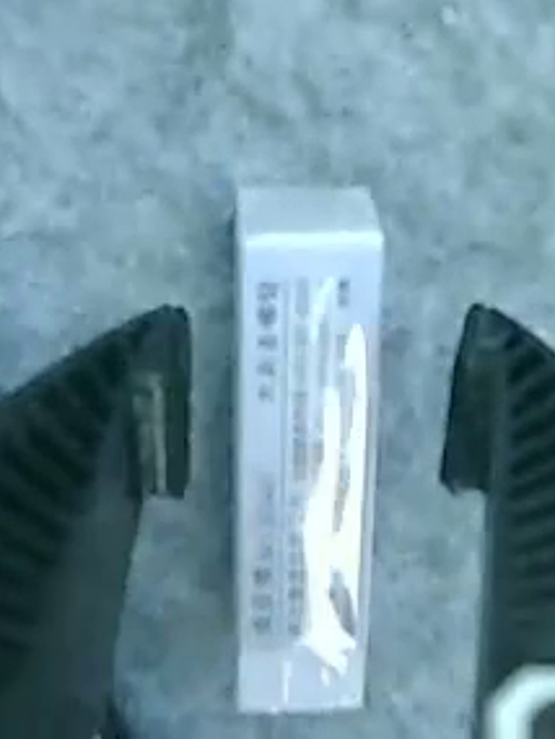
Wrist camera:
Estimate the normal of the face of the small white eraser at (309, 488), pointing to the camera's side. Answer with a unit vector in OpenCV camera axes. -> x=0.06, y=0.50, z=-0.86
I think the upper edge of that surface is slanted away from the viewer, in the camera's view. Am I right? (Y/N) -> N
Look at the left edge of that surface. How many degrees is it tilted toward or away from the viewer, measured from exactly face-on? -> 6° toward
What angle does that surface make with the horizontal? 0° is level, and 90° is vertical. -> 5°
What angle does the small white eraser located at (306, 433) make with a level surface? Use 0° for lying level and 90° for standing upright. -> 3°
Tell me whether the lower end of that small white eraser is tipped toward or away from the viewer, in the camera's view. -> away
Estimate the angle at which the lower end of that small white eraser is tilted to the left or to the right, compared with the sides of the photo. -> 1° left
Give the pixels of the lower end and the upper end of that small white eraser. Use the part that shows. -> (301, 713) and (310, 186)
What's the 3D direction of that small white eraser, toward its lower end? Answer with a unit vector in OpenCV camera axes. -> x=-0.01, y=0.87, z=0.50
